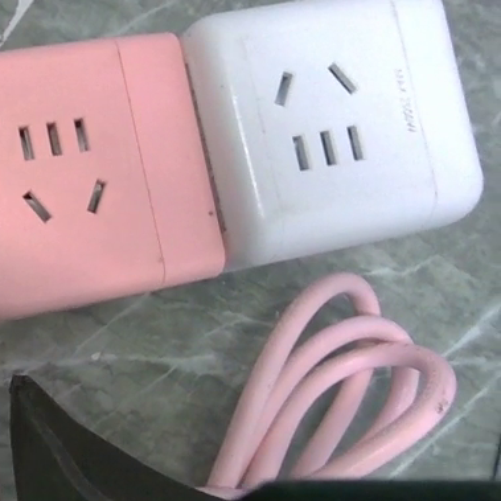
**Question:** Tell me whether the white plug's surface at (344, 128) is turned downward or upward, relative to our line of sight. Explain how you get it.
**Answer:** Normal (right, down, forward): x=0.49, y=-0.12, z=-0.86
Result: up

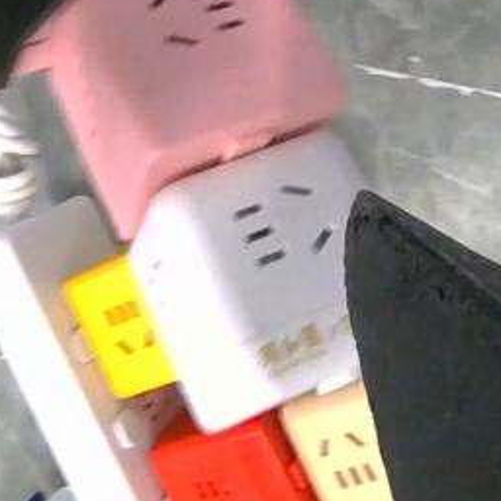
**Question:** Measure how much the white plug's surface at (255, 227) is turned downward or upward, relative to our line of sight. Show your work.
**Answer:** Normal (right, down, forward): x=0.22, y=-0.28, z=-0.93
Result: 19° up

